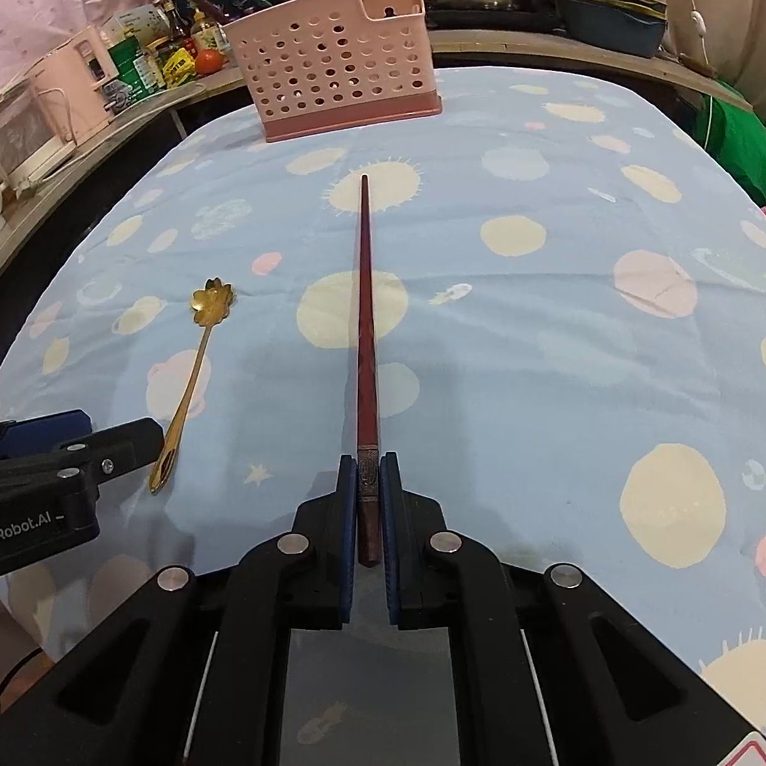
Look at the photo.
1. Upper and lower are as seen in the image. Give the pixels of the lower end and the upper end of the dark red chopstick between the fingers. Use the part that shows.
<370, 566> and <363, 175>
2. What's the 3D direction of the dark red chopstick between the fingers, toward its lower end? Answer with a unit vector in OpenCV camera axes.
[0.04, 0.82, -0.56]
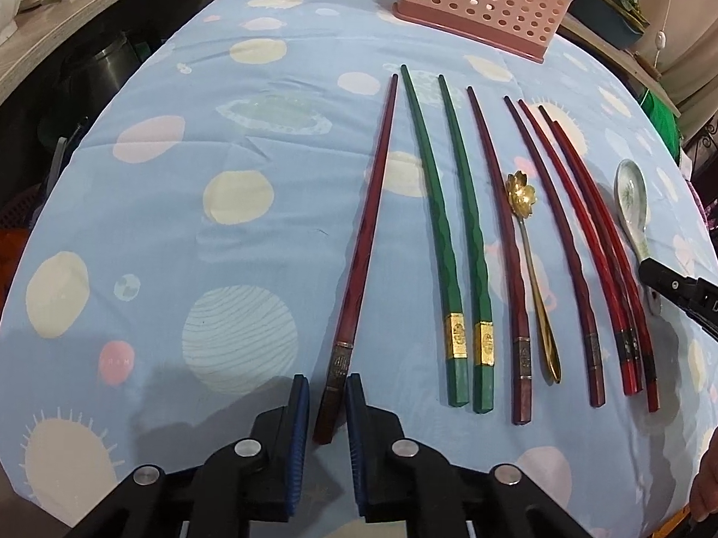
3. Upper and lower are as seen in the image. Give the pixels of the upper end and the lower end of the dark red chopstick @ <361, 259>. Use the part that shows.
<395, 74> and <321, 444>
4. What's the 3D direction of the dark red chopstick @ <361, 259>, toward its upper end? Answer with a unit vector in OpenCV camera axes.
[0.18, -0.87, 0.45]
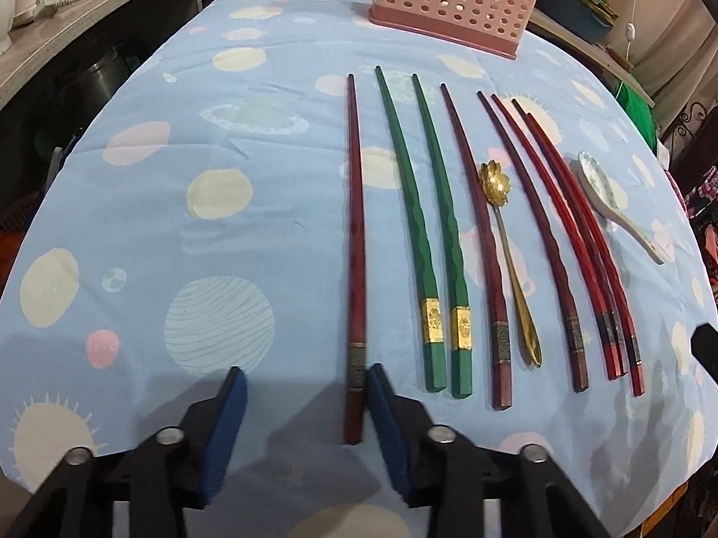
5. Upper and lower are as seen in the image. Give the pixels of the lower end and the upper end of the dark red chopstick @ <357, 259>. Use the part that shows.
<352, 444> and <350, 74>
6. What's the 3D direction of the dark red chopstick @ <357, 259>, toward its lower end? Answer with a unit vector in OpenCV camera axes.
[0.00, 0.89, -0.45]
